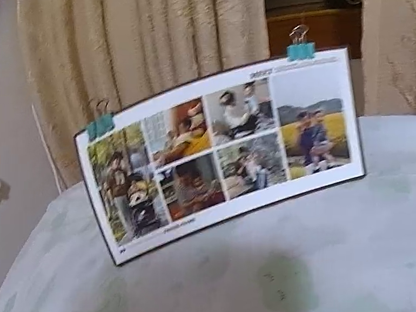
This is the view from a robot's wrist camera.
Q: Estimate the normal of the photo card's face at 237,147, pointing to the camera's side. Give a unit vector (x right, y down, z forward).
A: [-0.08, 0.10, -0.99]
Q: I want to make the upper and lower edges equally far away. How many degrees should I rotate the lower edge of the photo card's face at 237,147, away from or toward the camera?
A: Turn it 5 degrees toward the camera.
